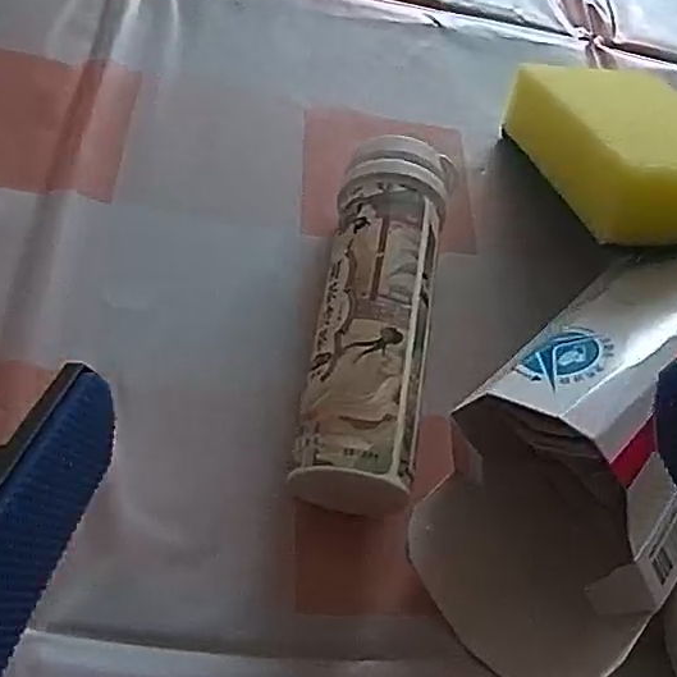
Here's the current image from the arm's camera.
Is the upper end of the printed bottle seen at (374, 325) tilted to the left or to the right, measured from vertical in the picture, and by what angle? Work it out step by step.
Ends: upper (398, 135); lower (350, 514)
Result: 7° right
